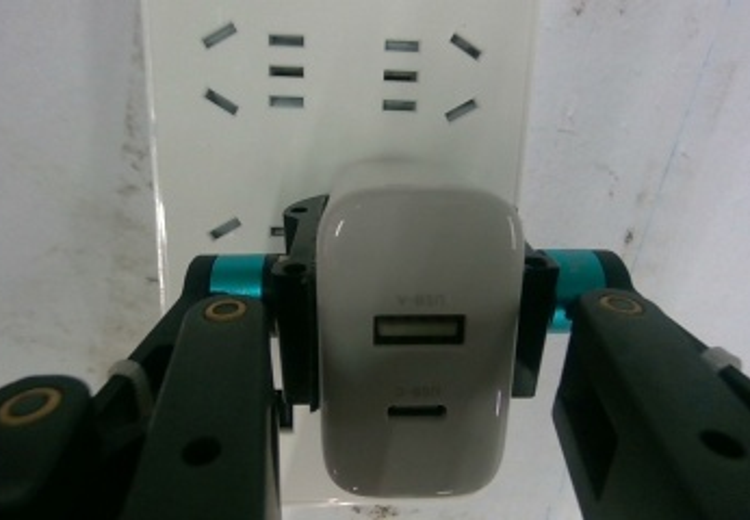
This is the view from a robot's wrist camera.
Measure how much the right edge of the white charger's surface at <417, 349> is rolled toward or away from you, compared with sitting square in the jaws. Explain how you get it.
Normal (right, down, forward): (0.04, 0.25, -0.97)
Line between the fingertips: (1.00, 0.01, 0.04)
Result: 0°.
